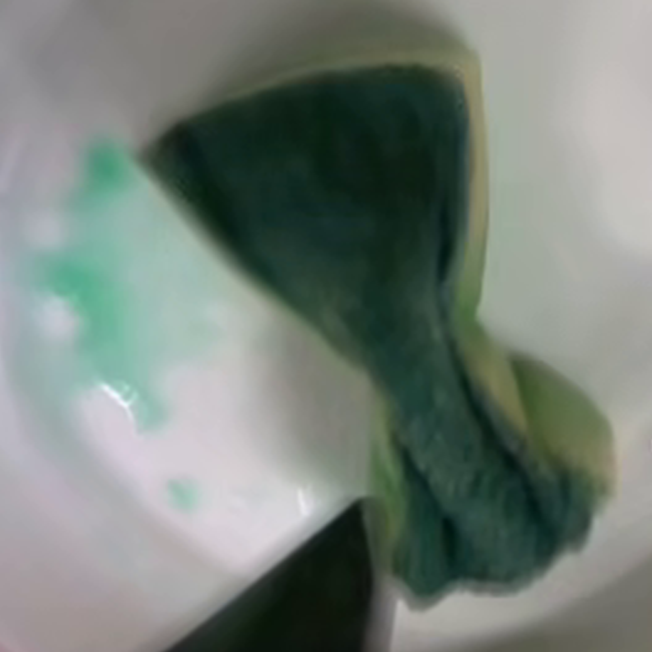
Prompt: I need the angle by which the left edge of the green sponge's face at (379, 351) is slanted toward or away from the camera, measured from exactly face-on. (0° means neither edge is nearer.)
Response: Away from the camera by 2 degrees.

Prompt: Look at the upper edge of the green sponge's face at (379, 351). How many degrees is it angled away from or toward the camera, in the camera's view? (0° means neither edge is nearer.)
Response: Toward the camera by 22 degrees.

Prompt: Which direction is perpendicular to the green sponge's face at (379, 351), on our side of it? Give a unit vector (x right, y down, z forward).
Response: [-0.09, 0.34, -0.94]

